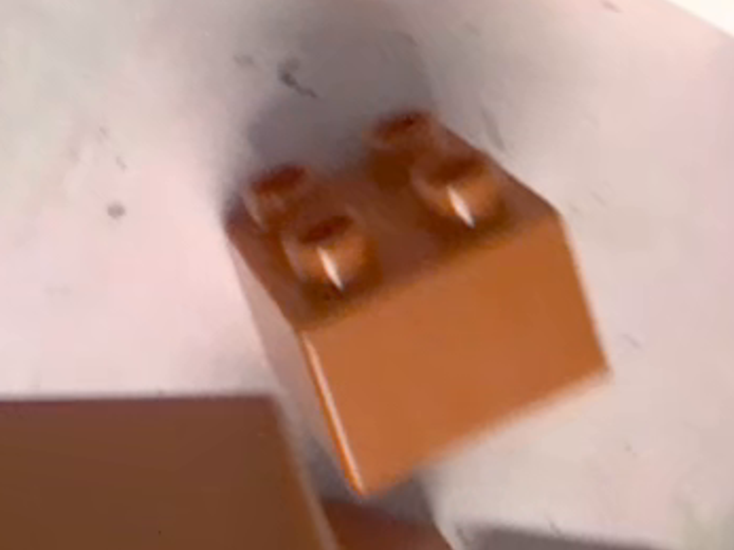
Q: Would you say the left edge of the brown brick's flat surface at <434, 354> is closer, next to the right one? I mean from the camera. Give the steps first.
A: Normal (right, down, forward): x=0.35, y=0.34, z=-0.87
Result: Yes.
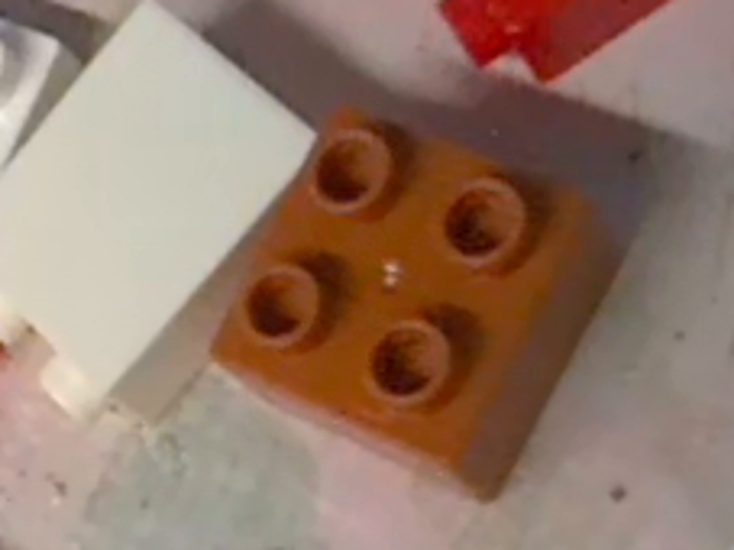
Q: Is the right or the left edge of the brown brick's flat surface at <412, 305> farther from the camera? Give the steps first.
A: Normal (right, down, forward): x=-0.27, y=-0.30, z=-0.92
Result: The left edge.
